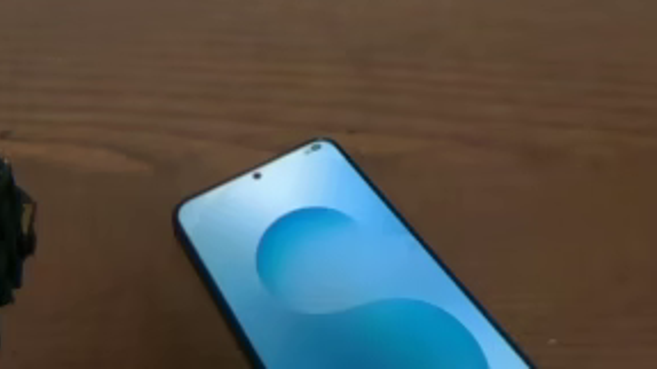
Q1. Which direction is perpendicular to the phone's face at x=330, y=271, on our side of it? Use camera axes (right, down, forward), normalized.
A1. [0.03, -0.65, -0.76]

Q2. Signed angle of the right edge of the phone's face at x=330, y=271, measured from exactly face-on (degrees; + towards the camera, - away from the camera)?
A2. -2

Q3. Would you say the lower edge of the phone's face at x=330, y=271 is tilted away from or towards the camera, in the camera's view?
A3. Towards the camera

